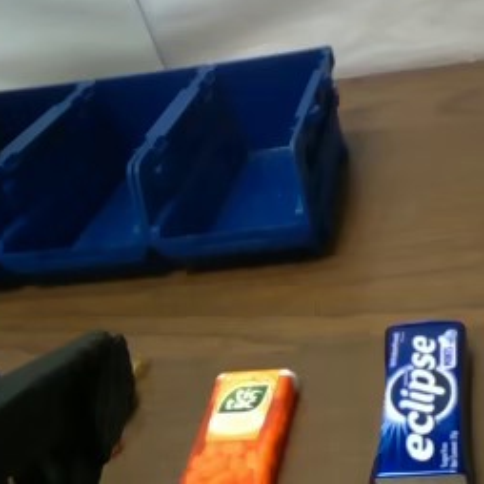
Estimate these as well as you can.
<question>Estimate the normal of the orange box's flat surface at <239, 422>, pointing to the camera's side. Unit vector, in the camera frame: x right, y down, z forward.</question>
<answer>(-0.31, -0.78, -0.55)</answer>
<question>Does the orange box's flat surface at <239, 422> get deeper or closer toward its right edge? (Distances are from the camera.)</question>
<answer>closer</answer>
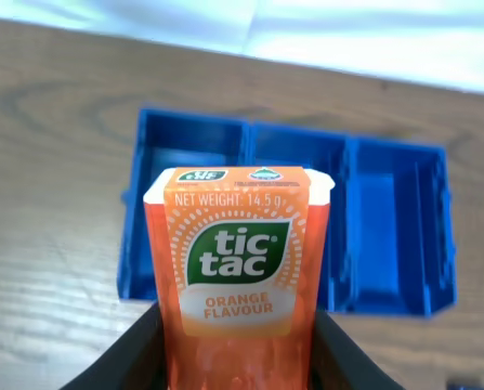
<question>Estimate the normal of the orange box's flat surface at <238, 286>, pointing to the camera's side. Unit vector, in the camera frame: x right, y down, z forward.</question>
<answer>(0.02, 0.26, -0.97)</answer>
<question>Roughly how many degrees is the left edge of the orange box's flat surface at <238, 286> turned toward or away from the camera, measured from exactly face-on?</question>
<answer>0 degrees</answer>
